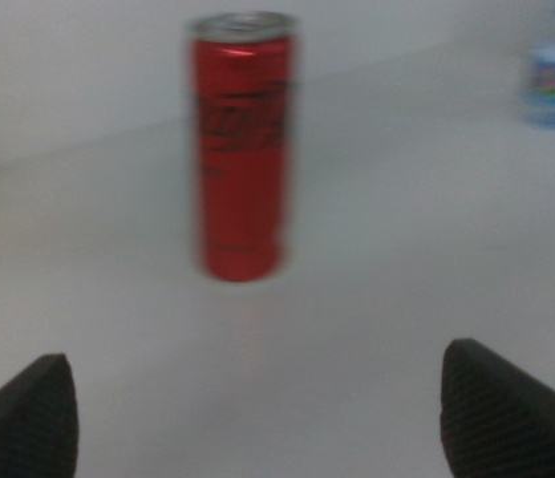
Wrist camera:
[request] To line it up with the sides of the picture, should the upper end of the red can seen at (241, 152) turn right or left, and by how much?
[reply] turn it 1 deg left
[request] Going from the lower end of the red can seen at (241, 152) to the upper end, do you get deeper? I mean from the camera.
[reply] no
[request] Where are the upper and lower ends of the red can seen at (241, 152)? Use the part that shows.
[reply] (242, 12) and (240, 282)
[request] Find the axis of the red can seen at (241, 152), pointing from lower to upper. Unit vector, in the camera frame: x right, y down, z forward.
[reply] [0.05, -0.79, -0.61]
